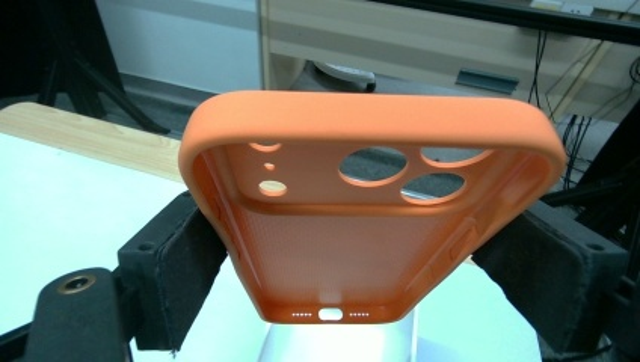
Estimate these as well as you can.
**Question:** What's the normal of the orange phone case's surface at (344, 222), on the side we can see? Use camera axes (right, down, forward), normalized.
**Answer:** x=-0.01, y=0.80, z=-0.60

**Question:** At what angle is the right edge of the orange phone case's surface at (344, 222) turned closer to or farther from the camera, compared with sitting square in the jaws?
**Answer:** 0°

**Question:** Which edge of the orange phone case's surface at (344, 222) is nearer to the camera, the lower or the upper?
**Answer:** upper

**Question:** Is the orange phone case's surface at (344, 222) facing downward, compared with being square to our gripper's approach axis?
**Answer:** yes

